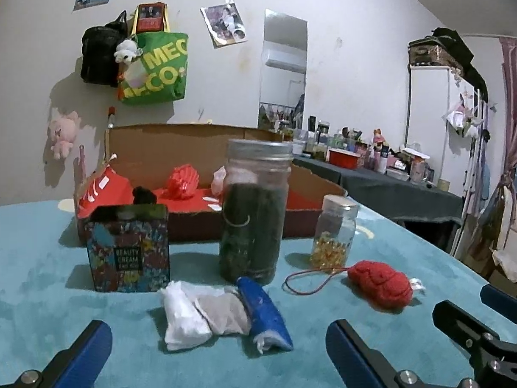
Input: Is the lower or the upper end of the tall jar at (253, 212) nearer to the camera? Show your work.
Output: Ends: upper (260, 139); lower (245, 285)
Axis, lower to upper (right, down, forward): (0.10, -0.97, -0.23)
Result: upper
